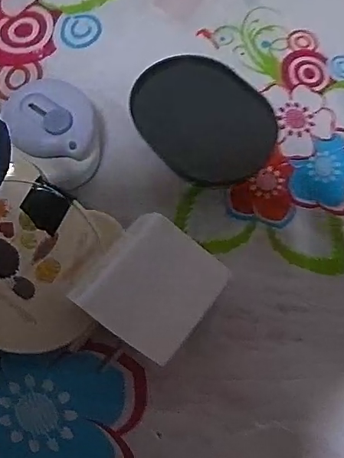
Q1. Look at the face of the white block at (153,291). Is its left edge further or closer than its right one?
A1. Closer

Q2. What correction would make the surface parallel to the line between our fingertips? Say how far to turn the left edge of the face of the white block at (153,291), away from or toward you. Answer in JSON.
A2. {"turn": "away", "degrees": 25}

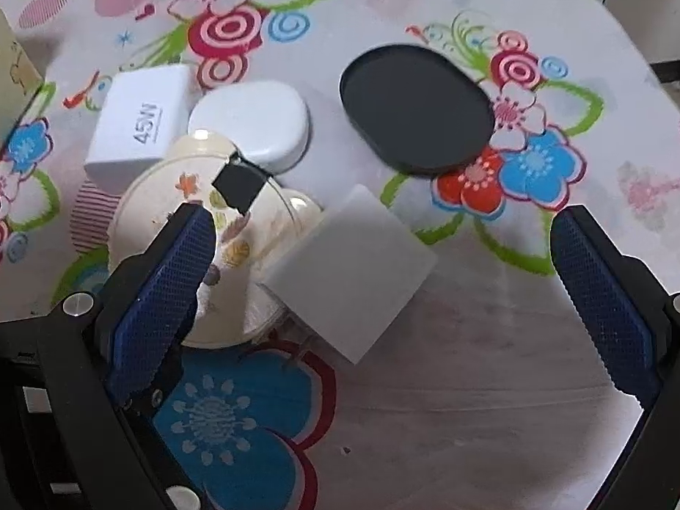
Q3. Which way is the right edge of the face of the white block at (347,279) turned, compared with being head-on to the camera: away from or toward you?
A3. Away

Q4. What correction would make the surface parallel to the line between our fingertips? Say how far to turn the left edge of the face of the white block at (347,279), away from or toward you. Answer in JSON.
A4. {"turn": "away", "degrees": 23}

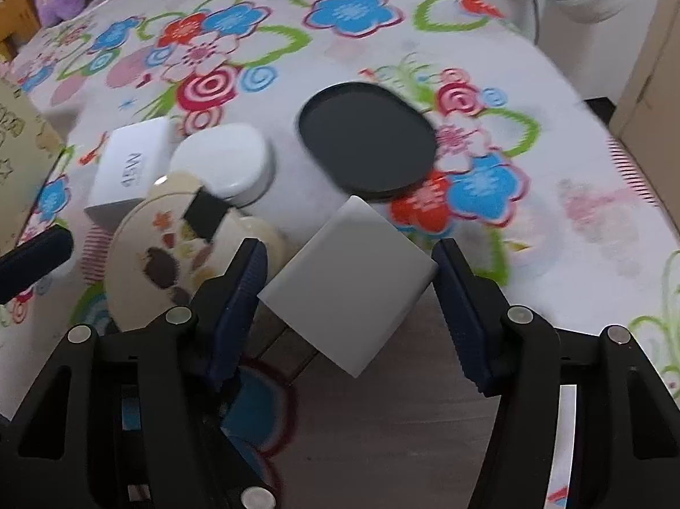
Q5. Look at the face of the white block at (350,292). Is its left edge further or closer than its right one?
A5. Closer

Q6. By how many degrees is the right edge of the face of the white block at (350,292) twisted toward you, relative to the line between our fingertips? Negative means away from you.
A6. -9

